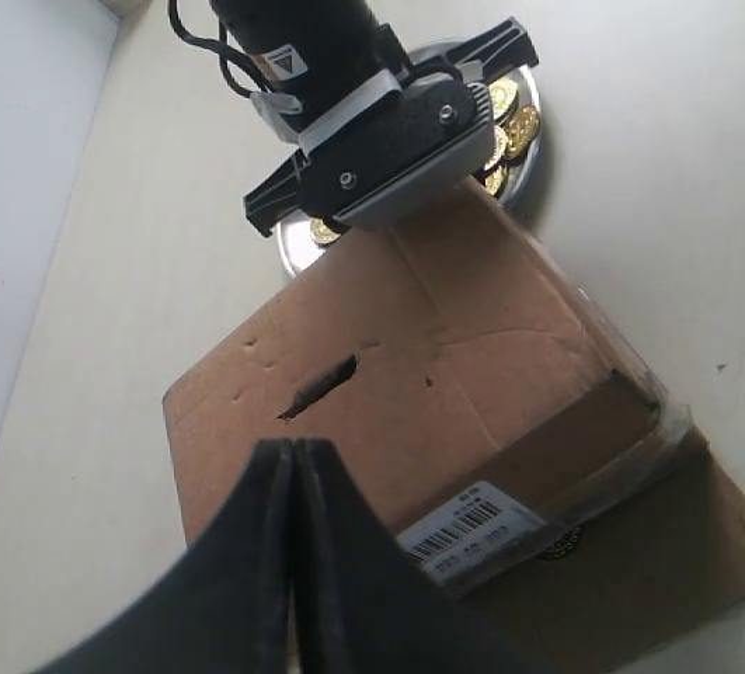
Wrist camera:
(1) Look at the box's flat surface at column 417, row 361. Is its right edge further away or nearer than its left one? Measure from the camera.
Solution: Nearer
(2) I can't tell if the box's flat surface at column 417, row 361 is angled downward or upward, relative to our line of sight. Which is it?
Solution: Upward
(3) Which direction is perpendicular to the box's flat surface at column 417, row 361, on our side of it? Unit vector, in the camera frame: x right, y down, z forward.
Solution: x=-0.55, y=-0.35, z=-0.76
